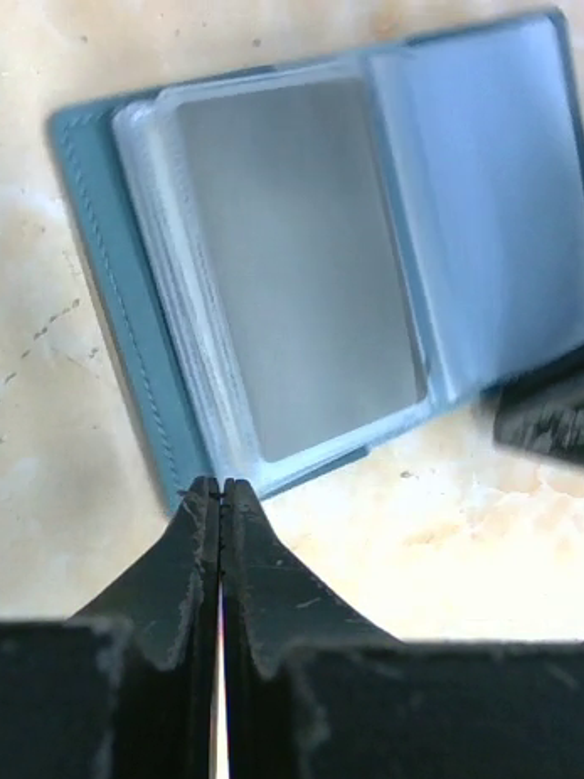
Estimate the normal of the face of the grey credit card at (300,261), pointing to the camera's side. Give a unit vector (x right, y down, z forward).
x=0.47, y=0.06, z=-0.88
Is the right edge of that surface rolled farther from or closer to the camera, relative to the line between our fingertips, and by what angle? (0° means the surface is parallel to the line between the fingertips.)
23° farther from the camera.
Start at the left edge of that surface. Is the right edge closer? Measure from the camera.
Nope.
